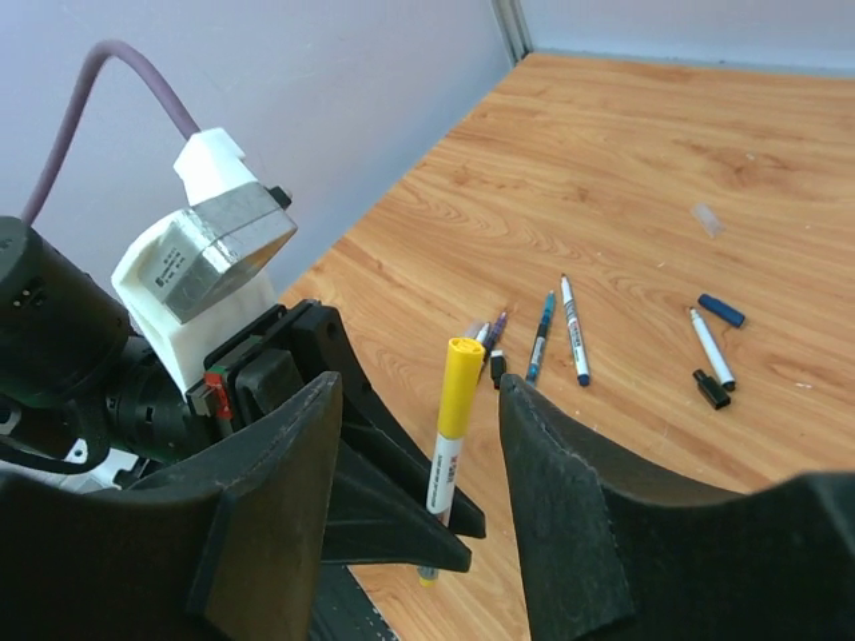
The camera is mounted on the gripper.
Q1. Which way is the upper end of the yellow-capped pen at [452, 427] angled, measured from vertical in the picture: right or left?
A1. right

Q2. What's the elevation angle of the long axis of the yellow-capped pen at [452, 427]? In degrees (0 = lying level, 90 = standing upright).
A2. 54 degrees

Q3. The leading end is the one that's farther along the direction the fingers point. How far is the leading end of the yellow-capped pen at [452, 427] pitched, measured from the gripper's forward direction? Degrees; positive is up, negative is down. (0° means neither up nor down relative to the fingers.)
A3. 72

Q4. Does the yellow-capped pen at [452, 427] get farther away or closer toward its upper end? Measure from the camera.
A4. closer

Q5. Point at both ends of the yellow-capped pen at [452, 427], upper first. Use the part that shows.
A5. [469, 338] and [434, 522]

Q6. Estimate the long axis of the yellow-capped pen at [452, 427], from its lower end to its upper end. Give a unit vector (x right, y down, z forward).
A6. x=0.11, y=-0.84, z=-0.53

